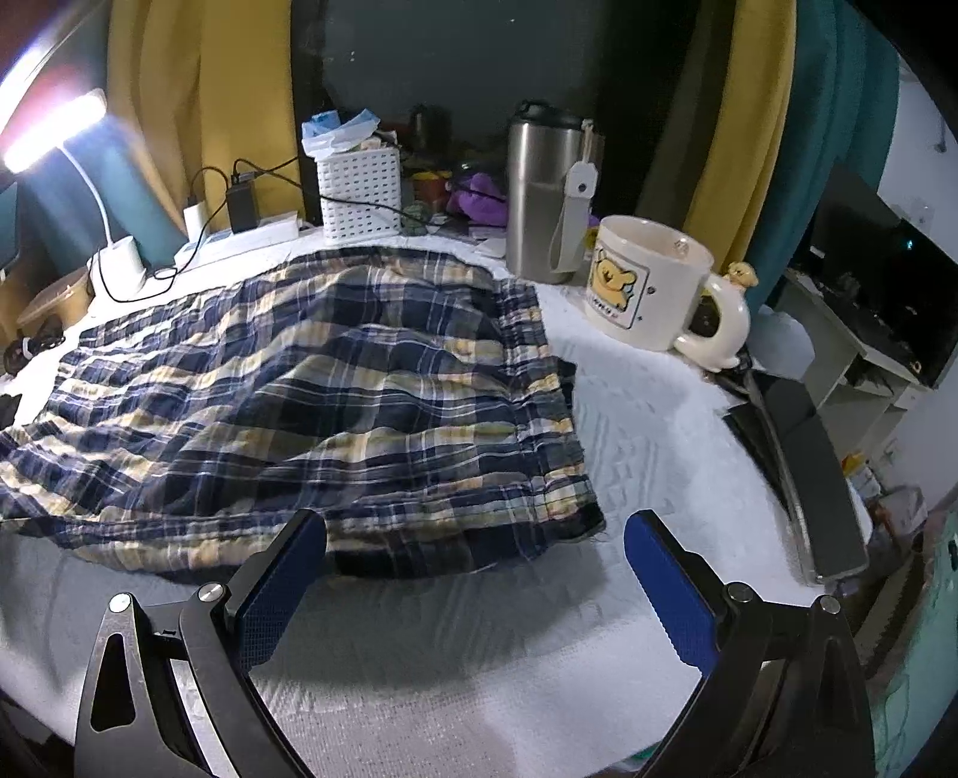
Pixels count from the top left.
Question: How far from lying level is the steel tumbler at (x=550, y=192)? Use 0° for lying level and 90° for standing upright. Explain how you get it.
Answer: Ends: lower (x=543, y=283); upper (x=553, y=102)
Axis, upper to lower (right, down, forward): x=0.01, y=0.75, z=0.66
Up: x=0.04, y=-0.71, z=-0.70
Result: 86 degrees.

